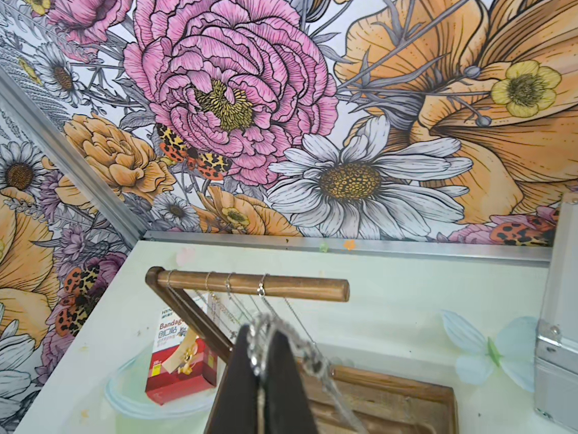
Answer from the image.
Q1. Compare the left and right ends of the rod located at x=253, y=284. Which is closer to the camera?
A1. right

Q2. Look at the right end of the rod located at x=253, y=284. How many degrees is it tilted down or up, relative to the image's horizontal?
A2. down by 4 degrees

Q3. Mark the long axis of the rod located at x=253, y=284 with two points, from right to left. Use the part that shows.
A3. x=349, y=291 and x=156, y=277

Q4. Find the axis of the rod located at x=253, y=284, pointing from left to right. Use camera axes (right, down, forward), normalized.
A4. x=0.91, y=-0.04, z=-0.42

